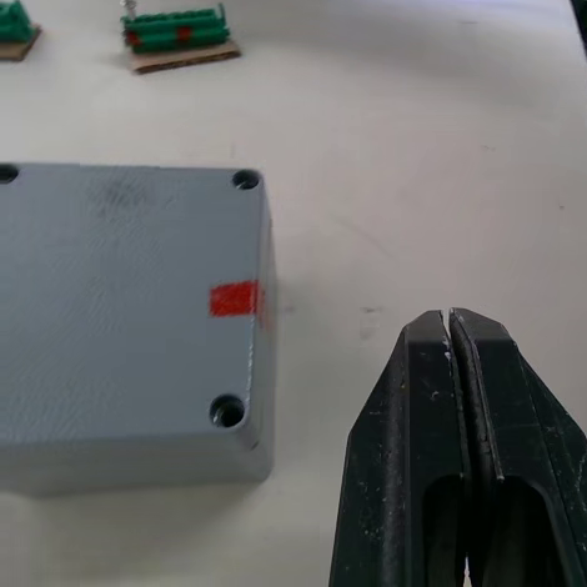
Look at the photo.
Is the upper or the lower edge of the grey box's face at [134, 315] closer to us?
Lower.

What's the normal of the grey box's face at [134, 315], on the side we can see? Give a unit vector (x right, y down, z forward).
x=-0.04, y=-0.49, z=-0.87

